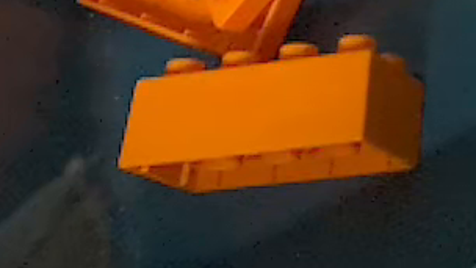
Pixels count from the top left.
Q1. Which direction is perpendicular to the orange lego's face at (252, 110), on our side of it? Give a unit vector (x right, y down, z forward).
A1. x=-0.54, y=-0.22, z=-0.81

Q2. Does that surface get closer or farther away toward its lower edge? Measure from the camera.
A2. closer

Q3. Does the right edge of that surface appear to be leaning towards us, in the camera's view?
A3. yes

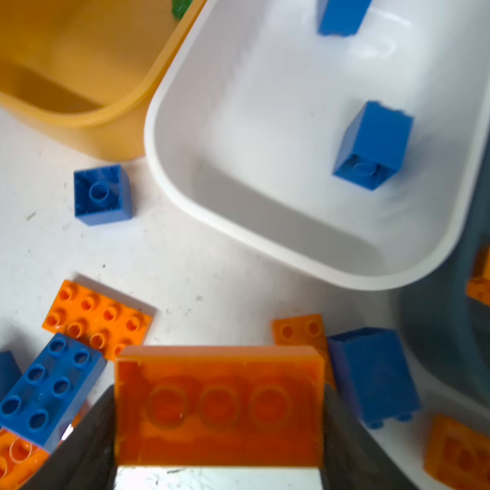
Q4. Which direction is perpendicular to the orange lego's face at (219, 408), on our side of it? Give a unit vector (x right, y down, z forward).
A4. x=0.08, y=-0.01, z=-1.00

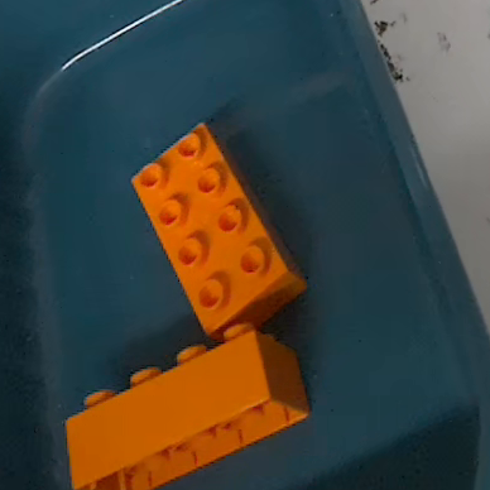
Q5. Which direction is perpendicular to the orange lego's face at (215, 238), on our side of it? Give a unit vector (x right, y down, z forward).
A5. x=-0.45, y=-0.27, z=-0.85

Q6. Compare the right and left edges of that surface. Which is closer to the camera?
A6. right

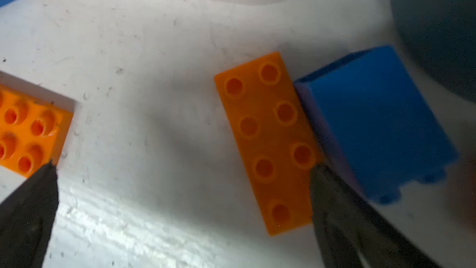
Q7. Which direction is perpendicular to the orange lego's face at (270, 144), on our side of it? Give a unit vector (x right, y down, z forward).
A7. x=0.02, y=0.11, z=-0.99

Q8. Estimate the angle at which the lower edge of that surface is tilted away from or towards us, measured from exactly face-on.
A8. 7° away

